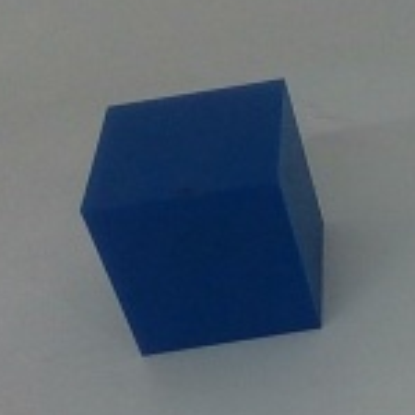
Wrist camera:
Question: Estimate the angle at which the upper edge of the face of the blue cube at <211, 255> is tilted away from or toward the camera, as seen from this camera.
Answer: 42° toward the camera.

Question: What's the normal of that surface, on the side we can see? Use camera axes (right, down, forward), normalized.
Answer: (-0.03, 0.63, -0.77)

